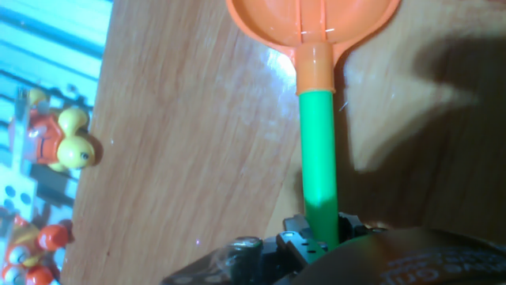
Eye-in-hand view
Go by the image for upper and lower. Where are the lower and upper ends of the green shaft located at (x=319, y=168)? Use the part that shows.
(x=323, y=249) and (x=316, y=91)
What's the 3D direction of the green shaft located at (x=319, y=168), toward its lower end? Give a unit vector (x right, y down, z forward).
x=0.02, y=0.99, z=-0.13
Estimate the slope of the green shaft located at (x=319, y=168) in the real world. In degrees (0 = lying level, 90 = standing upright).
18 deg
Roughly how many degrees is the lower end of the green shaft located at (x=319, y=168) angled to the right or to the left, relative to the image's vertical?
right by 3 deg
